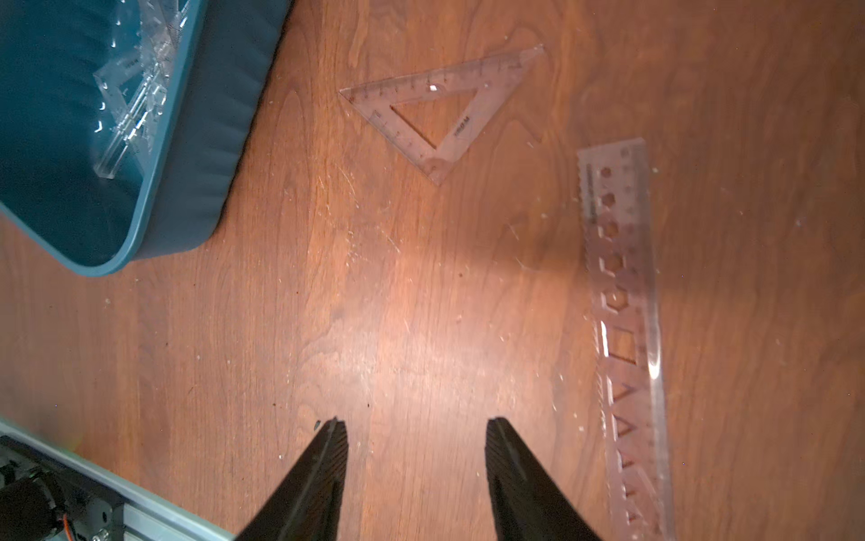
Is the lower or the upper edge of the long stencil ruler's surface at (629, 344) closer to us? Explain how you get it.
Normal (right, down, forward): x=-0.22, y=0.13, z=-0.97
Result: the upper edge
